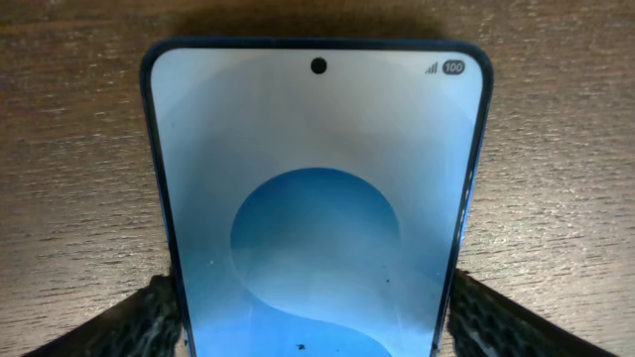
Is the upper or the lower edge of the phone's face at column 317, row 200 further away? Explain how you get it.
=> Normal (right, down, forward): (0.03, 0.35, -0.93)
Result: lower
